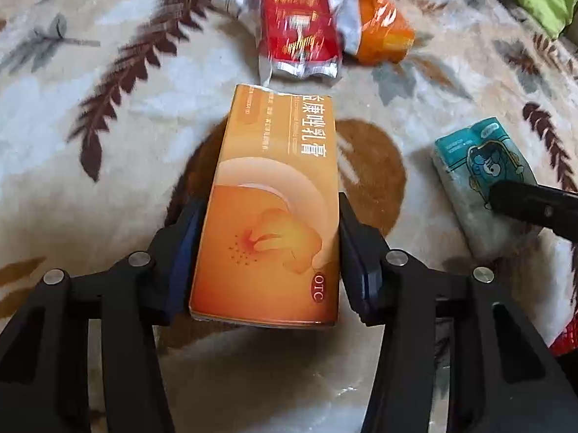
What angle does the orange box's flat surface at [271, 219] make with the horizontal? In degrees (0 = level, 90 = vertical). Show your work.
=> Normal (right, down, forward): (0.15, -0.39, -0.91)
Up: (0.18, -0.41, -0.89)
Result: 2°
